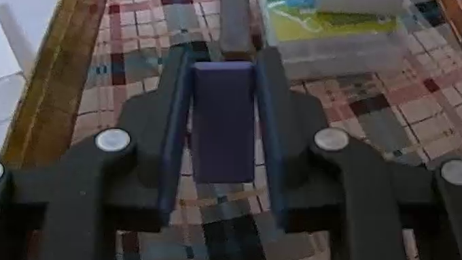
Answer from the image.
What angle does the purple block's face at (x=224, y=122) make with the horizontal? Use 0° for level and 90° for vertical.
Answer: 67°
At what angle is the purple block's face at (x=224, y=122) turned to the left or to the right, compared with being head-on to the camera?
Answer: 7° to the left
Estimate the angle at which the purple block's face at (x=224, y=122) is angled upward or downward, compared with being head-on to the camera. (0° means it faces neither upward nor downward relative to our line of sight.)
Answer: 32° downward
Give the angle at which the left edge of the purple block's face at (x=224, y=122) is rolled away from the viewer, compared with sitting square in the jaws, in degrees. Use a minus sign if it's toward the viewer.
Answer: 7
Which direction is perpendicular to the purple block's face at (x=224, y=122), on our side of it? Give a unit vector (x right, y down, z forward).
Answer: [-0.09, 0.54, -0.84]
